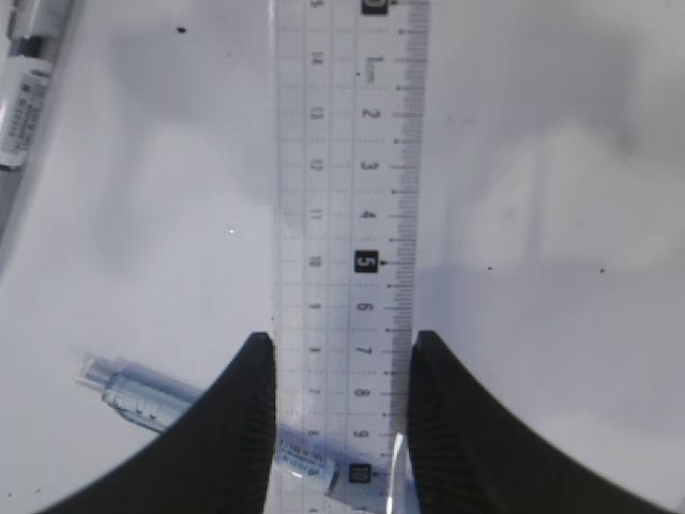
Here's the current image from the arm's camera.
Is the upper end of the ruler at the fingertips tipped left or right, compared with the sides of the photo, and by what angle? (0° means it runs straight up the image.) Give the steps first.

Ends: upper (x=352, y=0); lower (x=342, y=513)
Result: right by 1°

